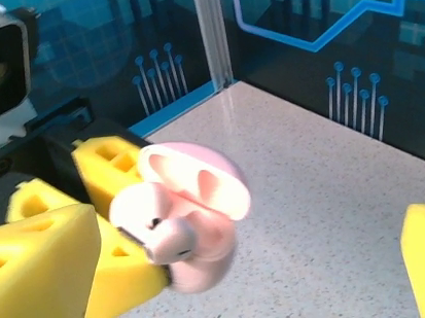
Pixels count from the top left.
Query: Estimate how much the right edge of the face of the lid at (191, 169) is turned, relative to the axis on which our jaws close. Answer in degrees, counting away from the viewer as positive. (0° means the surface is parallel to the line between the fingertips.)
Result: -22
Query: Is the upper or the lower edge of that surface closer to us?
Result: upper
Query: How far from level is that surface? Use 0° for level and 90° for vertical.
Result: 73°
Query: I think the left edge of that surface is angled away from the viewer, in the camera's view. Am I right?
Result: yes
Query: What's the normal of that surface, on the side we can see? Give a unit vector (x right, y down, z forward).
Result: [-0.44, 0.42, -0.79]
